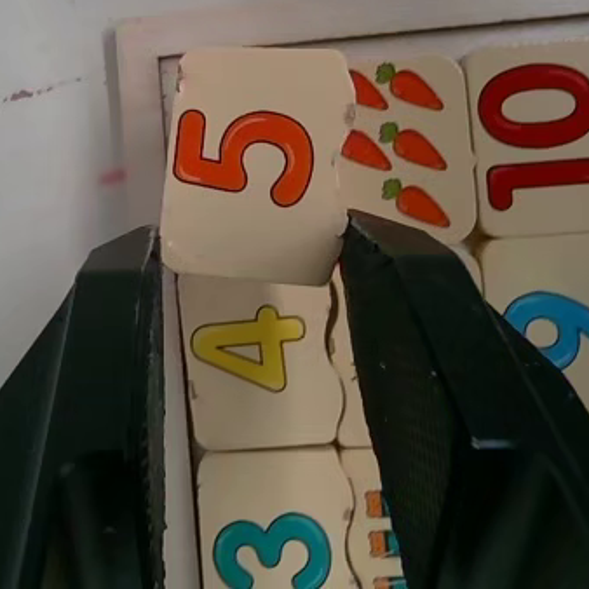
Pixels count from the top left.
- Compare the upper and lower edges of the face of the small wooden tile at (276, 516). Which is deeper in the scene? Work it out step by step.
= Normal (right, down, forward): x=0.04, y=0.11, z=-0.99
Result: the lower edge
